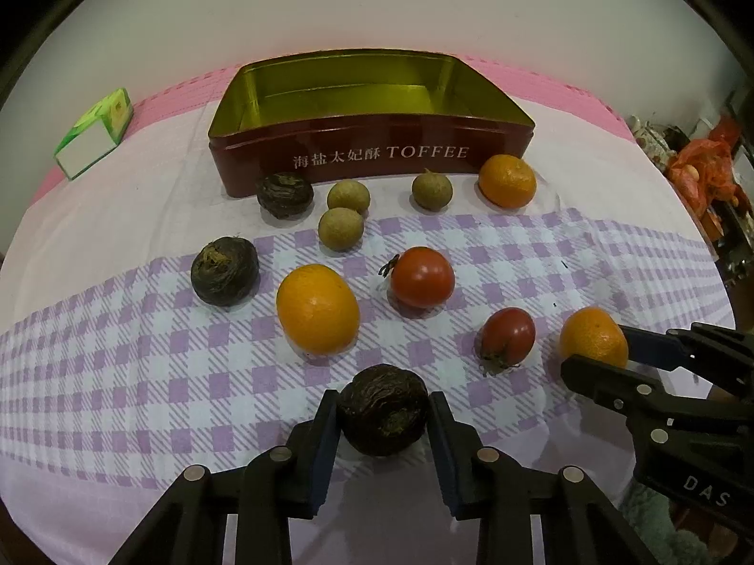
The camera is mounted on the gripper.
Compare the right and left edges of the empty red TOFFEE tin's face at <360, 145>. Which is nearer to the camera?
the left edge
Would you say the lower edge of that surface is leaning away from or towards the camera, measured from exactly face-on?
away from the camera
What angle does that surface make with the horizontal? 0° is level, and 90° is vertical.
87°
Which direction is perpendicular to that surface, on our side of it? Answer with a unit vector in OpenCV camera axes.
x=0.22, y=0.84, z=-0.51
